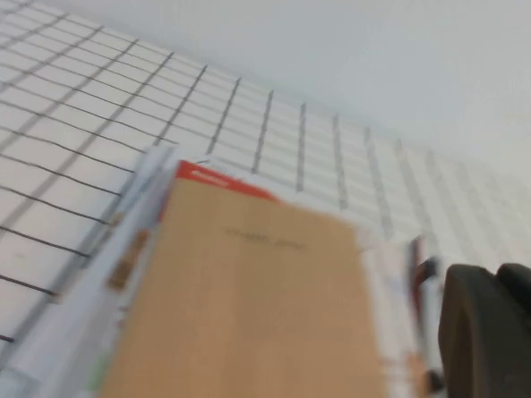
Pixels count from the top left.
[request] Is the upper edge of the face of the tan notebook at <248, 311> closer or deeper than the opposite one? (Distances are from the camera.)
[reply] deeper
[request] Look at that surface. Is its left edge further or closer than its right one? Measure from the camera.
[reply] closer
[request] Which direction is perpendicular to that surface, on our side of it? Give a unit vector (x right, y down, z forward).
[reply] [0.32, -0.81, -0.50]
